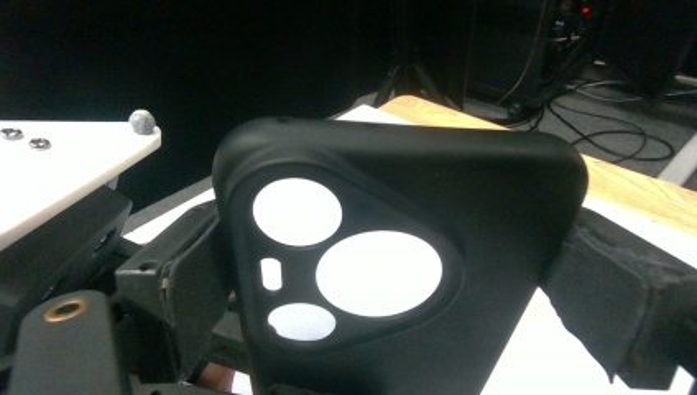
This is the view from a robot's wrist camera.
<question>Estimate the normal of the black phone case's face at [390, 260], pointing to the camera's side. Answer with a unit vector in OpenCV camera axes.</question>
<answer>[0.05, 0.45, -0.89]</answer>
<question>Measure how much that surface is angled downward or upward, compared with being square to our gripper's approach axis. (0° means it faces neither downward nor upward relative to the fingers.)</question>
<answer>9 degrees downward</answer>
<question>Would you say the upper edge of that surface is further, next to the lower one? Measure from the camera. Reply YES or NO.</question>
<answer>NO</answer>
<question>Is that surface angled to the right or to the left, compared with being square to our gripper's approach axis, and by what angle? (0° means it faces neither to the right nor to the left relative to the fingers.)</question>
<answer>2 degrees to the right</answer>
